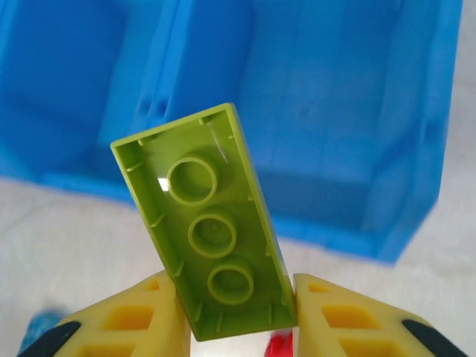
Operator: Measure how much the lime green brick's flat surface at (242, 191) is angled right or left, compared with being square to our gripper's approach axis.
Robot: left by 6°
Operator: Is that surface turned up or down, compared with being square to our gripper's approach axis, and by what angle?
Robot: up by 12°
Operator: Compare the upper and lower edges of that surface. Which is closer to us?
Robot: upper
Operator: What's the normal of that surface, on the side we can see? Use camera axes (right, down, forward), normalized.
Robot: (-0.09, 0.23, -0.97)
